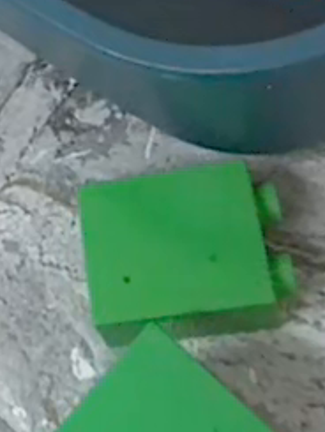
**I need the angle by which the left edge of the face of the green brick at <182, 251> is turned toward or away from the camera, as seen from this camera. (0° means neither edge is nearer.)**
9 deg away.

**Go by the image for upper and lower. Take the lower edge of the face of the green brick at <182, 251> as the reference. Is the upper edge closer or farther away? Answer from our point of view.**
Farther away.

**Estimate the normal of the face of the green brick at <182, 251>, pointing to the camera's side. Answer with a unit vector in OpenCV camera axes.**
x=-0.16, y=-0.35, z=-0.92

